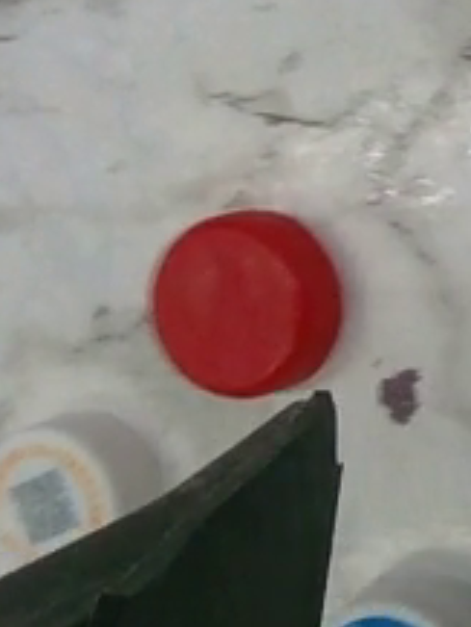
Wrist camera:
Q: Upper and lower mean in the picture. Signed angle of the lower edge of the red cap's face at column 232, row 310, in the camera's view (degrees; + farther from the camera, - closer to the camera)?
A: 8
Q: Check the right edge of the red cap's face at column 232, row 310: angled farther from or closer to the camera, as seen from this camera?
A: Closer to the camera
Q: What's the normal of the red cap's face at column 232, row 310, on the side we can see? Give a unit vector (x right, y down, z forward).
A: x=-0.52, y=0.12, z=-0.84
